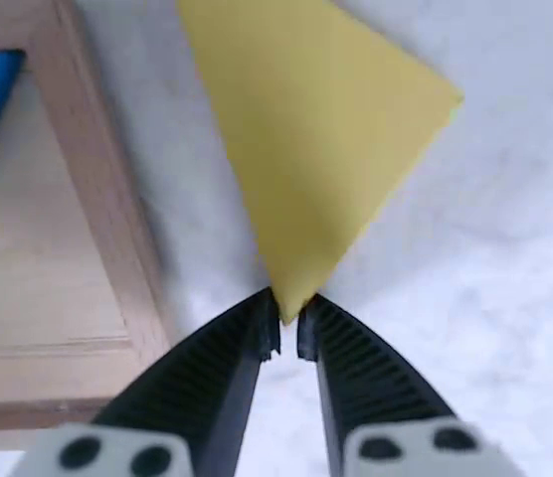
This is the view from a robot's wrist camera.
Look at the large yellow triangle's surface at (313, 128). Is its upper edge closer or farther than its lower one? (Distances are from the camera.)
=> closer
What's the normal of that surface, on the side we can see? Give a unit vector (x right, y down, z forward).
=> [-0.08, 0.45, -0.89]
